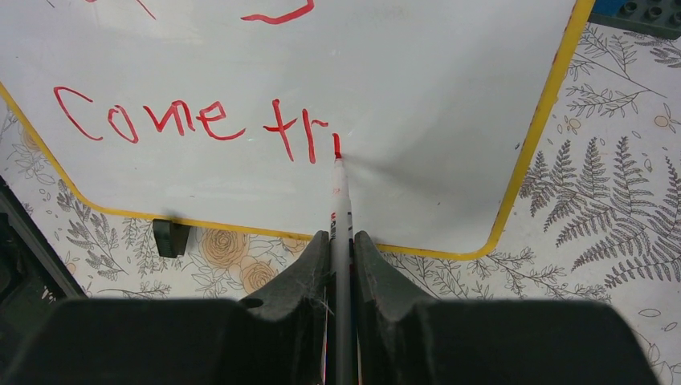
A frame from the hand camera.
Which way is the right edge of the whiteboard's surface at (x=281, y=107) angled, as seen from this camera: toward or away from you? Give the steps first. Normal (right, down, forward): x=-0.21, y=0.65, z=-0.73
Result: toward me
